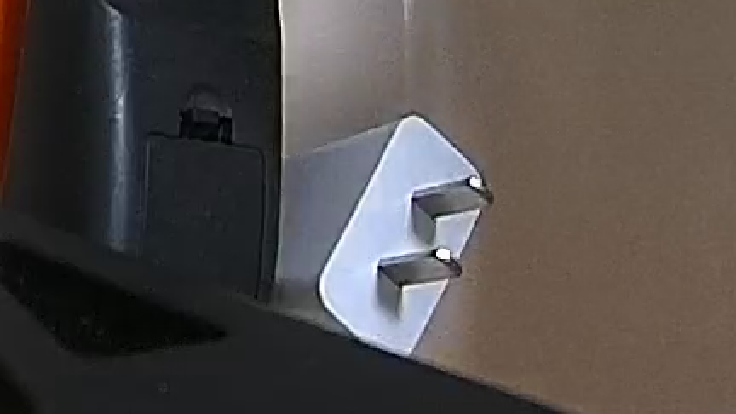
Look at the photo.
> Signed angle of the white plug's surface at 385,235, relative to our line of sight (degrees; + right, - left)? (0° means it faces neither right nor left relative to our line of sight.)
35
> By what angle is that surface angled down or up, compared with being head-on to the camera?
9 degrees up
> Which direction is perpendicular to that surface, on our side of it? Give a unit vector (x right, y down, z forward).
[0.56, -0.15, -0.82]
